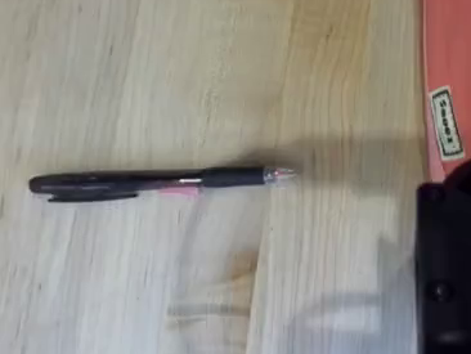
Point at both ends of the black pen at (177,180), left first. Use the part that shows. (30,191) and (295,171)
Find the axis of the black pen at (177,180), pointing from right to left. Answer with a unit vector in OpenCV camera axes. x=-0.95, y=0.06, z=0.31
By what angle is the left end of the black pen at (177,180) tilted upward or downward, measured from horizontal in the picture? 4° down.
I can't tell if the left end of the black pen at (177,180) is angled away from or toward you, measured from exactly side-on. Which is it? Away.
